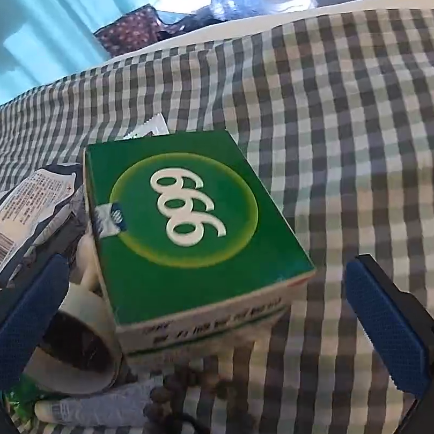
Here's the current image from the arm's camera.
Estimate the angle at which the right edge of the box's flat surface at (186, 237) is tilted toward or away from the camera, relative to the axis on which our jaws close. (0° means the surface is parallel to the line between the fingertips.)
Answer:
4° away
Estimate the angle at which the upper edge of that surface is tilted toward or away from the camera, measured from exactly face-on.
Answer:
32° away
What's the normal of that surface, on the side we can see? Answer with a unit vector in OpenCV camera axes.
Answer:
x=0.10, y=-0.58, z=-0.81
